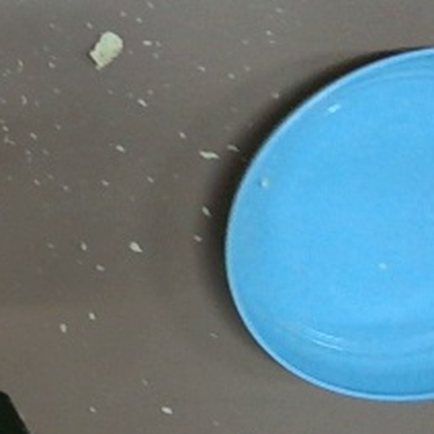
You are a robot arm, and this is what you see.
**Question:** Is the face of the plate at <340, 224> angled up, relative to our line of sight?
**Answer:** no

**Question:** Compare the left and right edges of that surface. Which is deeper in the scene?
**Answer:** right

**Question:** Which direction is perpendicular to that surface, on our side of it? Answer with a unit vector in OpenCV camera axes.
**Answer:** (0.41, 0.37, -0.83)

